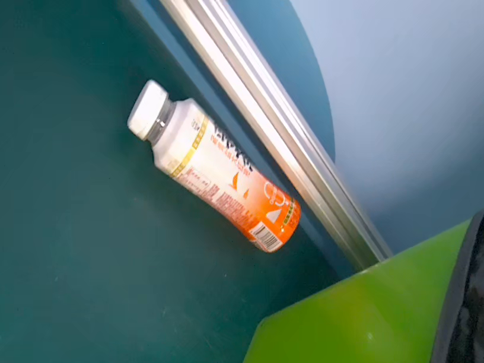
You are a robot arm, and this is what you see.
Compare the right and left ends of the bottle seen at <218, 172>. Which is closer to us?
Left.
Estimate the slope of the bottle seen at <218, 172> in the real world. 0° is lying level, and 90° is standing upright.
0°.
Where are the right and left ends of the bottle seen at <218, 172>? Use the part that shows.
<290, 237> and <136, 100>
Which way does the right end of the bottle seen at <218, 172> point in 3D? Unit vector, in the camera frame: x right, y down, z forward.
[0.74, 0.57, 0.36]
